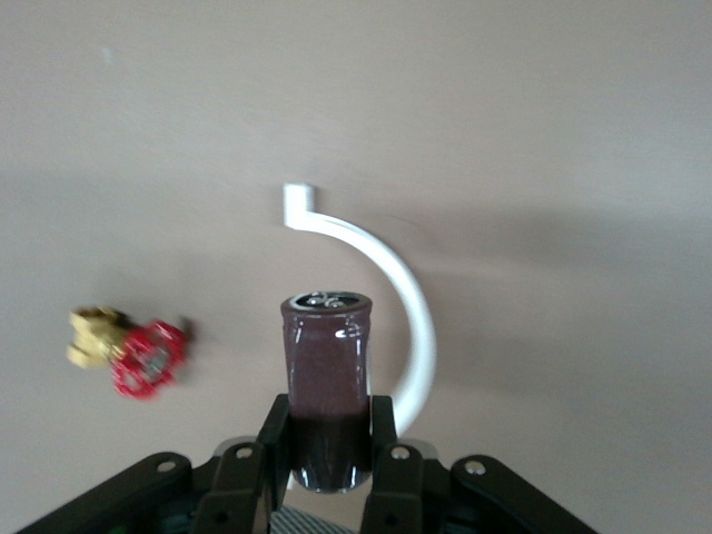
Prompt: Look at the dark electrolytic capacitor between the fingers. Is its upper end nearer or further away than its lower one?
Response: nearer

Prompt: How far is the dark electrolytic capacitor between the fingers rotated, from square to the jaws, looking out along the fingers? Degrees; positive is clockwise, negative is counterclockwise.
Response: -1

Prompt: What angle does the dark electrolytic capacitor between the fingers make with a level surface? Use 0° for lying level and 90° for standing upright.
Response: 5°

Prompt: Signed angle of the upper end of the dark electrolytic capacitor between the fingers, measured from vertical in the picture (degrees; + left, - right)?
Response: 3

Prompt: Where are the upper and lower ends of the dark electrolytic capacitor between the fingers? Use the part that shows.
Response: x=324, y=291 and x=333, y=492

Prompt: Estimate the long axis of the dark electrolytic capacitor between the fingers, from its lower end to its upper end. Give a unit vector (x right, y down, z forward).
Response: x=-0.04, y=-1.00, z=-0.09

